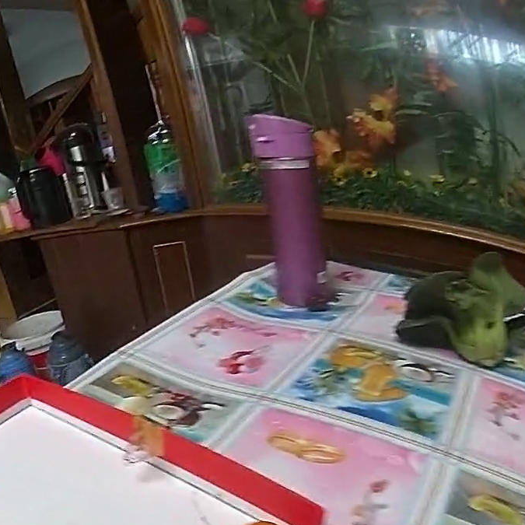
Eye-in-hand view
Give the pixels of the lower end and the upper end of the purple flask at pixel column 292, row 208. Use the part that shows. column 303, row 306 and column 275, row 113
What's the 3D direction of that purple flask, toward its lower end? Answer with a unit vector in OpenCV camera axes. [0.10, 0.97, 0.24]
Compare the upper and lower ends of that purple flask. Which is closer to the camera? the upper end
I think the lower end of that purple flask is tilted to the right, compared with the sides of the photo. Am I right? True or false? true
